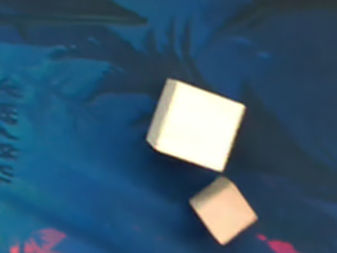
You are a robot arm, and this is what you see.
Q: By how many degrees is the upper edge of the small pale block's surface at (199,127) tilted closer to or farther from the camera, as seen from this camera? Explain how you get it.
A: Normal (right, down, forward): x=0.14, y=0.10, z=-0.98
Result: 6° closer to the camera
